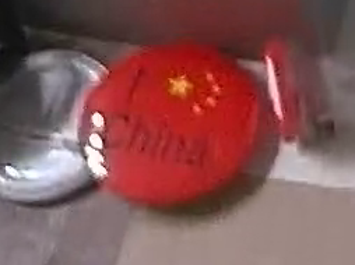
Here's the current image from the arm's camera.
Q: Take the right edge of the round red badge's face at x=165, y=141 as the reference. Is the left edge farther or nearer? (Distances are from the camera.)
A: farther
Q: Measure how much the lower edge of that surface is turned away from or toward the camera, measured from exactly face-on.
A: toward the camera by 26°
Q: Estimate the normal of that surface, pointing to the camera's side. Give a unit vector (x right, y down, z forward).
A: [-0.24, -0.43, -0.87]
